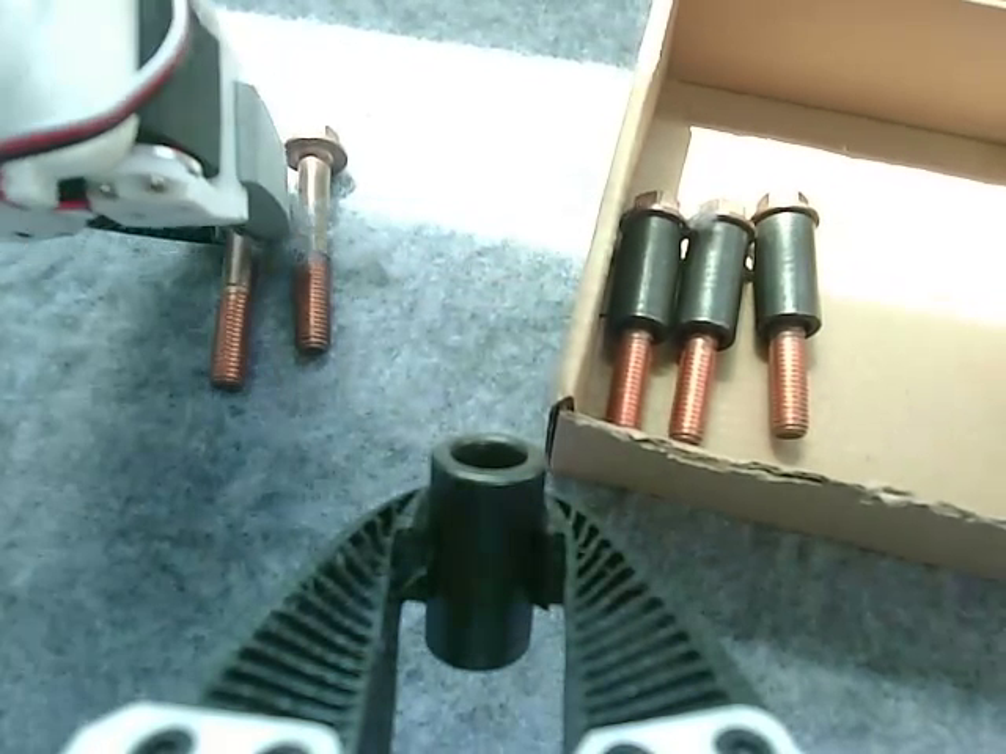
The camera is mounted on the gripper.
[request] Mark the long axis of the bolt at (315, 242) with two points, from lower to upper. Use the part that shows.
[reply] (311, 352) and (319, 126)
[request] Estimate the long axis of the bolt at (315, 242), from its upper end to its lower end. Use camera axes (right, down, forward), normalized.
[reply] [0.05, 0.95, -0.32]
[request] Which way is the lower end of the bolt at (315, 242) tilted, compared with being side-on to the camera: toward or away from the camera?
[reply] toward
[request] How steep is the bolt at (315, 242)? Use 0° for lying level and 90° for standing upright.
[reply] 5 degrees
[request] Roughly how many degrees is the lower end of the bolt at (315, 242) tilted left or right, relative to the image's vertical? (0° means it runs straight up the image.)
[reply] 2 degrees left
